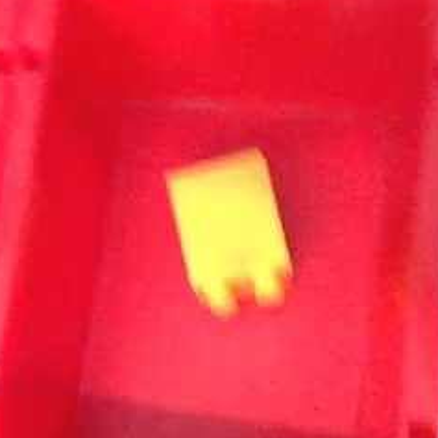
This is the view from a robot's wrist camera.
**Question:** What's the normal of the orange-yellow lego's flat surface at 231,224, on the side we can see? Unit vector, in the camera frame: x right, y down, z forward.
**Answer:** (-0.07, -0.26, -0.96)

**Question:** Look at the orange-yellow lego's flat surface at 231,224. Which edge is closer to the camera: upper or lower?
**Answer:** The lower edge.

